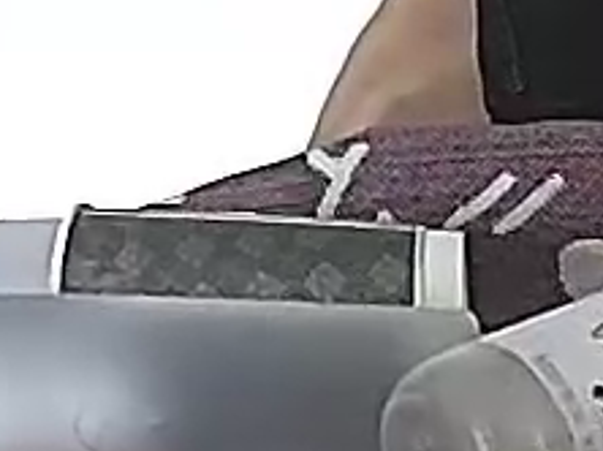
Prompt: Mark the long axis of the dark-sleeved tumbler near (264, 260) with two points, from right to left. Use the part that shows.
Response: (471, 276) and (57, 249)

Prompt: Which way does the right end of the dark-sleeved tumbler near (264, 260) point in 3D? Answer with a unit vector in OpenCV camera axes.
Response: [0.99, 0.06, -0.09]

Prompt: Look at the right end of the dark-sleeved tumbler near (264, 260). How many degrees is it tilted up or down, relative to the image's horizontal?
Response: Down by 4°

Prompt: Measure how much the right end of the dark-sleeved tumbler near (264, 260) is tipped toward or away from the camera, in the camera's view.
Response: Toward by 6°

